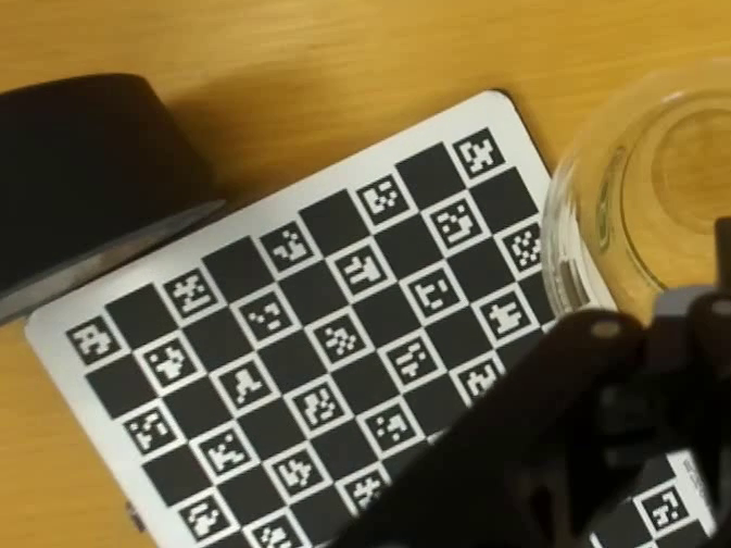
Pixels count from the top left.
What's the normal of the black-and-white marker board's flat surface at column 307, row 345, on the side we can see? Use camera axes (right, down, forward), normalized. x=-0.32, y=0.26, z=-0.91
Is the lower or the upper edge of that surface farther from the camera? lower
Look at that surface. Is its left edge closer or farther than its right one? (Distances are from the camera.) farther
